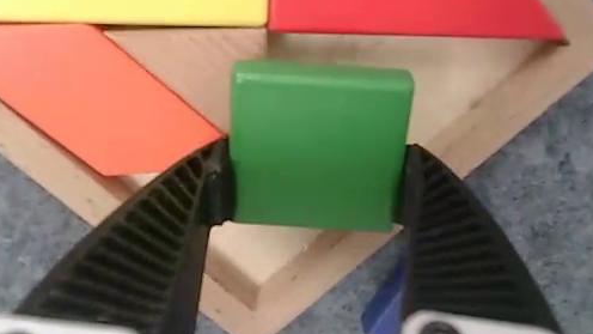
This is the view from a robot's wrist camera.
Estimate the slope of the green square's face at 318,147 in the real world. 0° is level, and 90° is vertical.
9 degrees
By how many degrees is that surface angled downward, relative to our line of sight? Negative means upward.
28
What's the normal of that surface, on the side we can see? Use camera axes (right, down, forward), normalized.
(-0.03, 0.50, -0.87)
